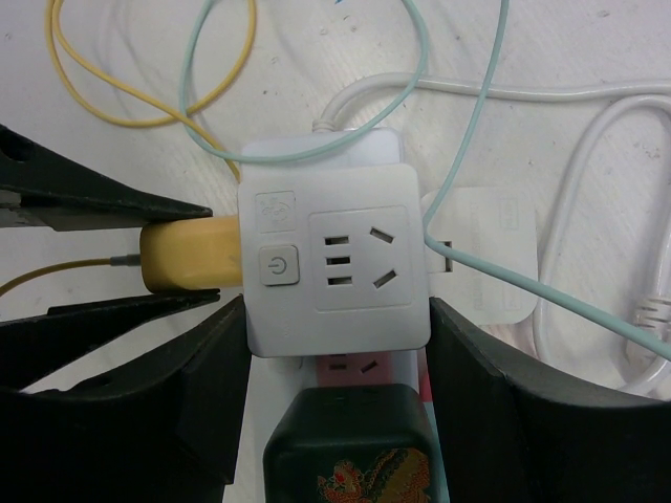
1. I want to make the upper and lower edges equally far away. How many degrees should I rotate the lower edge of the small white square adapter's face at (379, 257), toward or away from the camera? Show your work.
Normal (right, down, forward): (-0.13, -0.03, -0.99)
Result: Turn it 1° away from the camera.
